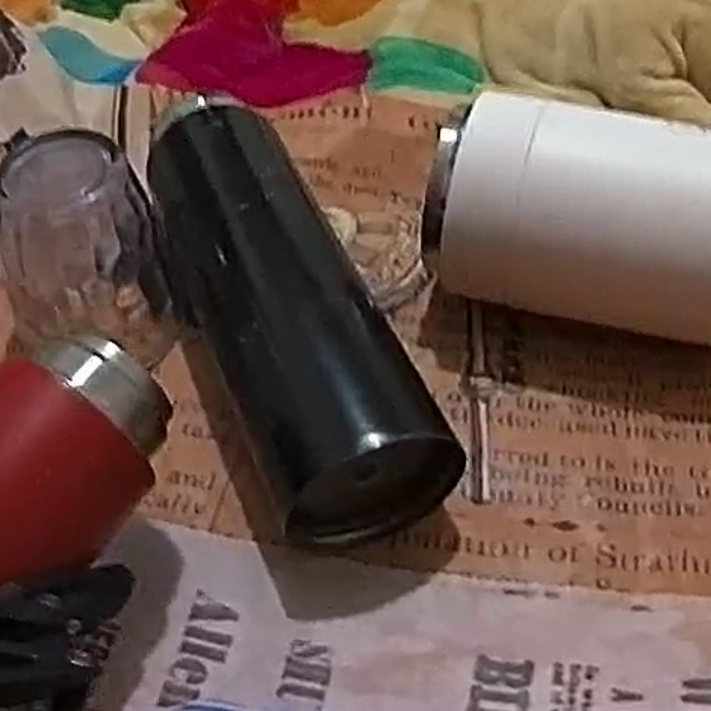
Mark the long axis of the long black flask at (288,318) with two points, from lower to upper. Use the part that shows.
(395,531) and (185,102)

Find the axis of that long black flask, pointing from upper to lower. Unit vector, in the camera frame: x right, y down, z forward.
(0.39, 0.72, -0.58)

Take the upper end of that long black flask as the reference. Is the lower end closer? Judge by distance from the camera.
Yes

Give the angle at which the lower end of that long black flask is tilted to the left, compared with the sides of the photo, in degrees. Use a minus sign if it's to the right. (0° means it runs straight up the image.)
-26

